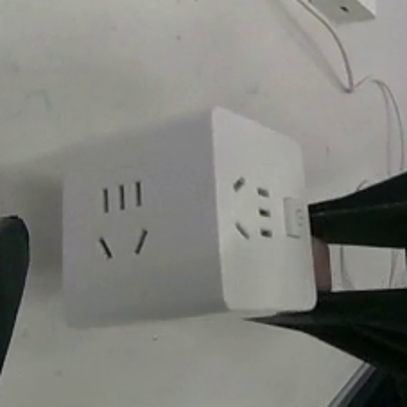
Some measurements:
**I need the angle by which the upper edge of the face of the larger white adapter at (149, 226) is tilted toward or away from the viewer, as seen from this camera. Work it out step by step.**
Normal (right, down, forward): x=-0.52, y=-0.12, z=-0.85
Result: away by 7 degrees

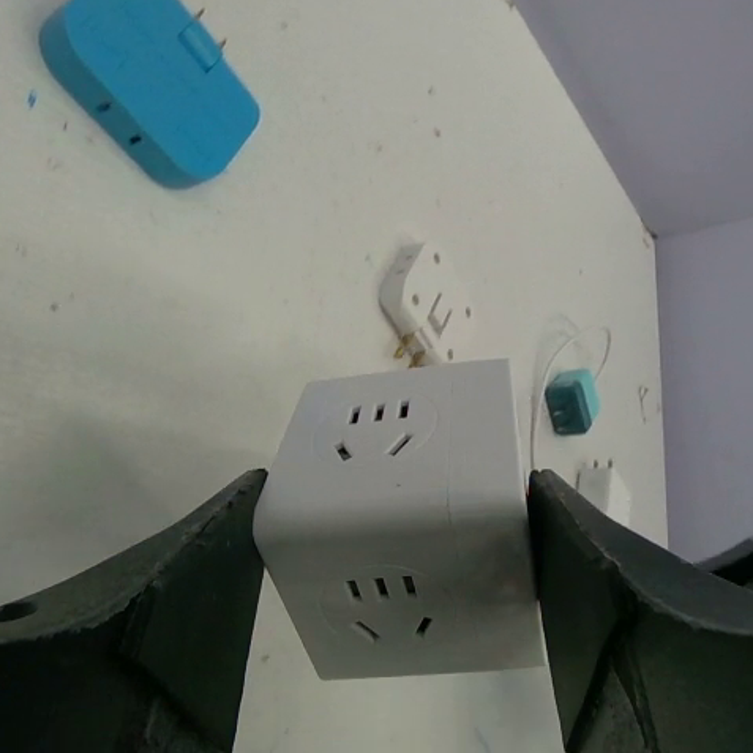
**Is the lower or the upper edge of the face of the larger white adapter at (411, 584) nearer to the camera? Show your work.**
Normal (right, down, forward): x=-0.11, y=0.53, z=-0.84
Result: upper

